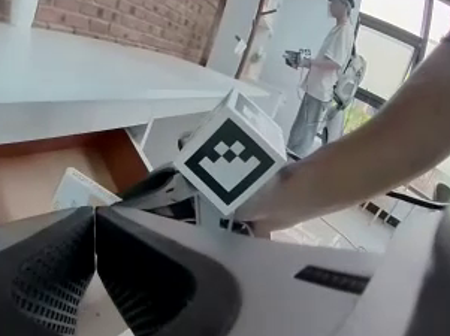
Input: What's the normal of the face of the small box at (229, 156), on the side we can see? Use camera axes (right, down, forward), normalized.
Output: [0.04, 0.29, -0.96]
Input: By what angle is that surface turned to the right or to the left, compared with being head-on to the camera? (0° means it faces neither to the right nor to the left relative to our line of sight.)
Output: 4° to the right.
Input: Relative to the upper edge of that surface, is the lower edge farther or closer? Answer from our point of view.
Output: Farther.
